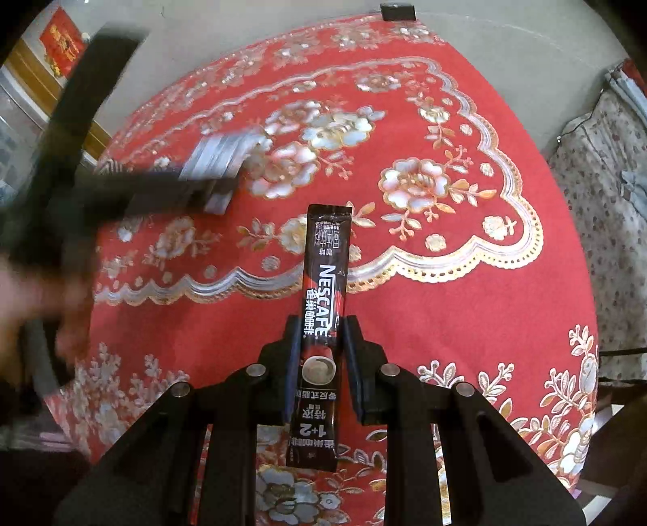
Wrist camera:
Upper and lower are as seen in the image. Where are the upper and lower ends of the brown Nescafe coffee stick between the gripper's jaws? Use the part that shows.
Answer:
(329, 205) and (311, 470)
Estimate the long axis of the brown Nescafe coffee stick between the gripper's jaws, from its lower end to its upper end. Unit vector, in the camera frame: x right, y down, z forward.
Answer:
[0.06, -0.88, 0.46]
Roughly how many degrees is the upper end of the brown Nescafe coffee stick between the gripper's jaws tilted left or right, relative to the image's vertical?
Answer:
4° right.
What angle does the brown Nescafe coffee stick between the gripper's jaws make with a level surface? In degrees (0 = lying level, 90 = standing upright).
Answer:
7°.
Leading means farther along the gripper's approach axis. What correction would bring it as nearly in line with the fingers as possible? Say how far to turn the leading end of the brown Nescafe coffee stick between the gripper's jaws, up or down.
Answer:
Turn it 48° down.
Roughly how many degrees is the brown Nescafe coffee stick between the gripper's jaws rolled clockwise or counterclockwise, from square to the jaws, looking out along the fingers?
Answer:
5° clockwise.
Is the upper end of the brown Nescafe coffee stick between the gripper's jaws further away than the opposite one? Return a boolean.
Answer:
True
